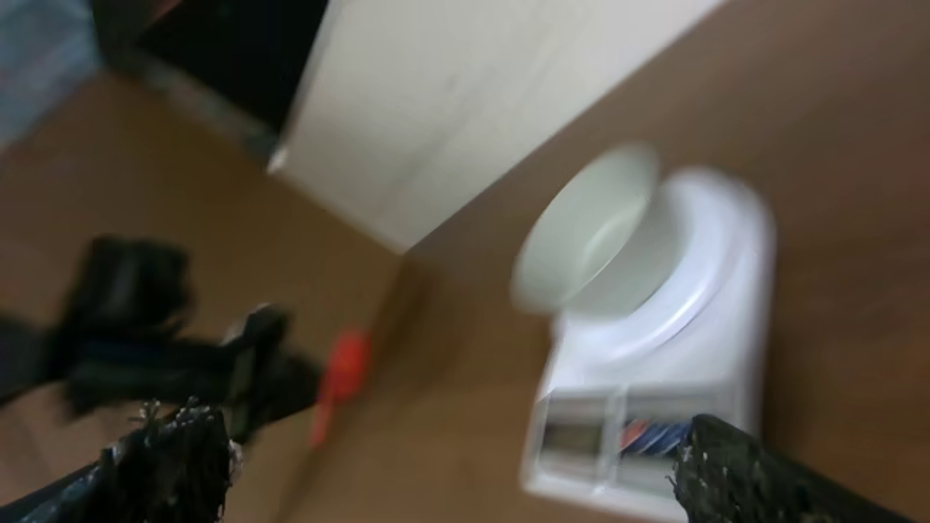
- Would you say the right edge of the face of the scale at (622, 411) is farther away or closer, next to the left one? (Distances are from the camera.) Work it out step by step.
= Normal (right, down, forward): x=-0.83, y=-0.44, z=-0.36
Result: closer
